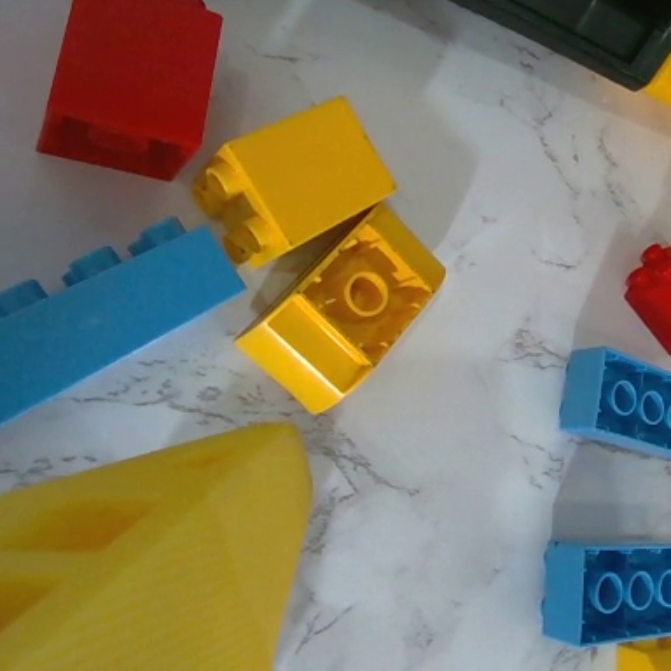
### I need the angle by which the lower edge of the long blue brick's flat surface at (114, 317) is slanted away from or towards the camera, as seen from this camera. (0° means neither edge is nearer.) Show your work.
Normal (right, down, forward): [0.38, -0.11, -0.92]
Result: 8° towards

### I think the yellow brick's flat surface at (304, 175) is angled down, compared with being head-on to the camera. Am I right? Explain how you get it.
Normal (right, down, forward): [0.38, -0.09, -0.92]
Result: No

